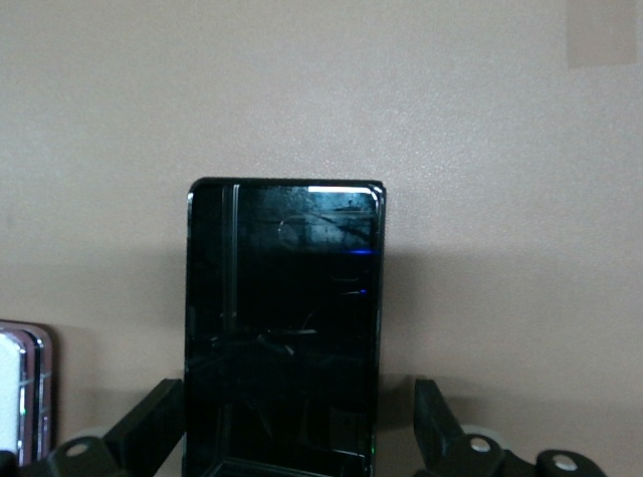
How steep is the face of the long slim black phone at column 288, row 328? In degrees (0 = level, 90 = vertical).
3°
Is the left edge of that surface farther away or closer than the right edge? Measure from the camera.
Farther away
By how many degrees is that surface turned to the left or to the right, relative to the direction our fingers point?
6° to the left
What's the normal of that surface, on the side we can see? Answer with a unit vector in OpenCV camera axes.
(-0.12, 0.04, -0.99)
